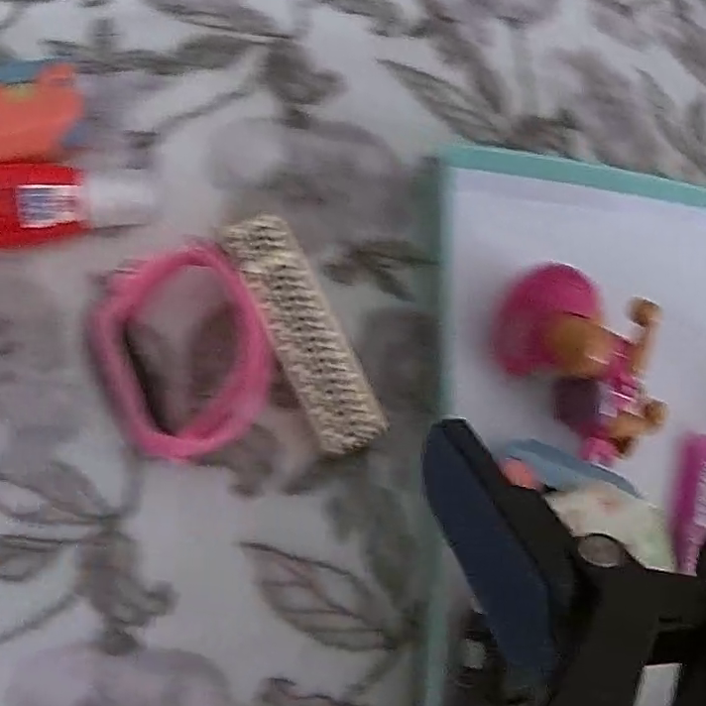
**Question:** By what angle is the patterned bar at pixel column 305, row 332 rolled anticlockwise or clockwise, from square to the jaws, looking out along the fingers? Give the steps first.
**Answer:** Ends: upper column 253, row 213; lower column 355, row 452
Axis, lower to upper (right, down, forward): x=-0.40, y=-0.92, z=0.04
Fingers: x=-0.24, y=-0.40, z=0.88
Result: 25 degrees anticlockwise

